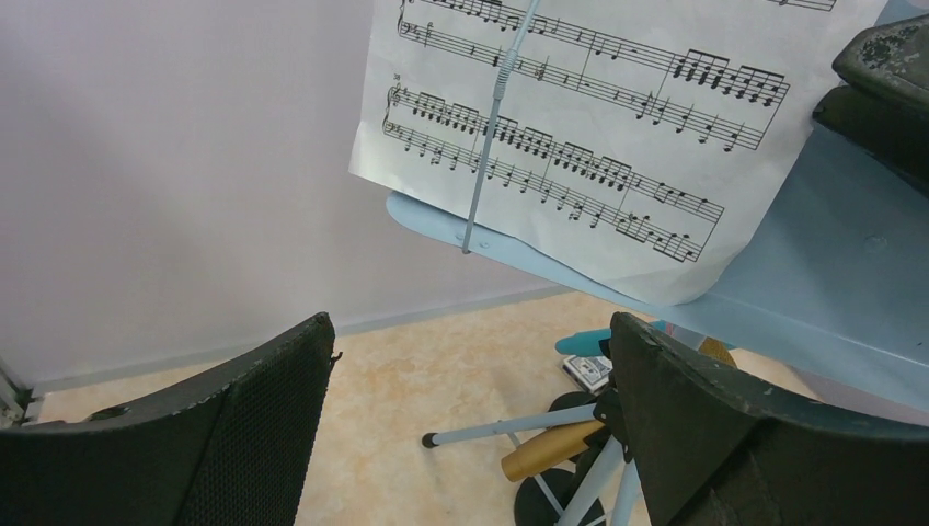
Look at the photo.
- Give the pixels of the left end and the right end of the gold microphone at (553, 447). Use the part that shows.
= (503, 472) and (603, 423)
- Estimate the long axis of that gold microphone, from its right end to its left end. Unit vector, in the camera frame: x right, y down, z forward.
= (-0.75, 0.54, 0.37)
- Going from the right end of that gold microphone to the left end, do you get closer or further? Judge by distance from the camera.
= further
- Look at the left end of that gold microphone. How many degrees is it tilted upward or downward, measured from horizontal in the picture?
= down by 26 degrees
